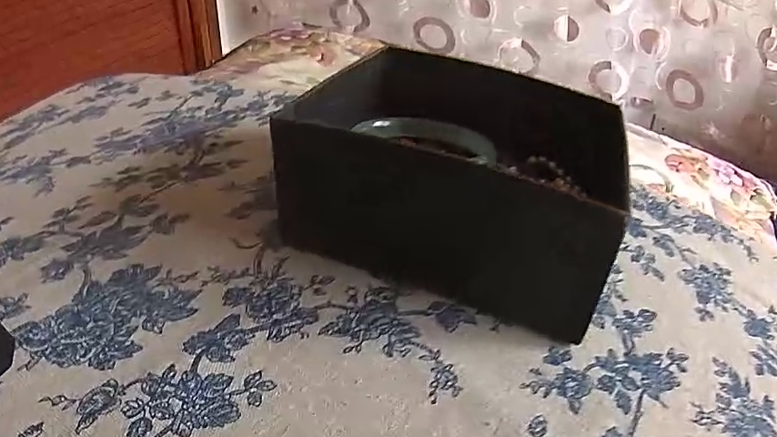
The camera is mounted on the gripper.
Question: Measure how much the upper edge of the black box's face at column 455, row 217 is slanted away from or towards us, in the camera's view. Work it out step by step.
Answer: Normal (right, down, forward): (-0.35, 0.46, -0.81)
Result: 28° towards

